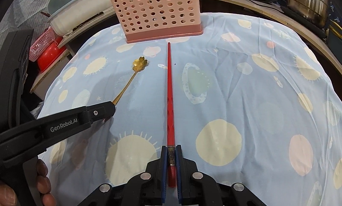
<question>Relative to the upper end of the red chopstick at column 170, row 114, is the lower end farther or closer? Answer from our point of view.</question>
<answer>Closer</answer>
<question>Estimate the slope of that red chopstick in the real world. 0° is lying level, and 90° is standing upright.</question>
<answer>2 degrees</answer>
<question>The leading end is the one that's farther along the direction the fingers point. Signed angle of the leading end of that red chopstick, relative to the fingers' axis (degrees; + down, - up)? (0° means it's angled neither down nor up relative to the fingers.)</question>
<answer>-42</answer>
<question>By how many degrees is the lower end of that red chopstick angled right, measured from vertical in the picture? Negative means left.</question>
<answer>1</answer>
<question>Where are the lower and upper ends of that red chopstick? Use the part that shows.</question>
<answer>column 172, row 187 and column 168, row 42</answer>
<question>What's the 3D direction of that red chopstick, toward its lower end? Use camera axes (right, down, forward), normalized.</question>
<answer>x=0.02, y=0.78, z=-0.63</answer>
